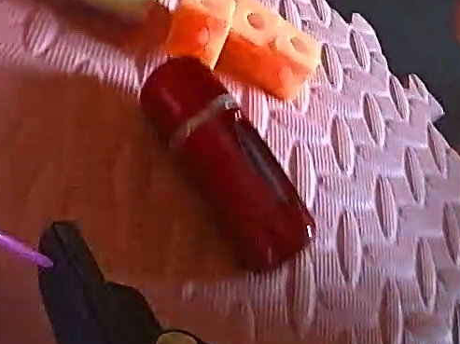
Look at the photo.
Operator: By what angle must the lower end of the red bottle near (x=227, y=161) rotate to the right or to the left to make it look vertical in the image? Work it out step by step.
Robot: Ends: lower (x=288, y=260); upper (x=160, y=65)
Result: turn it left by 33 degrees
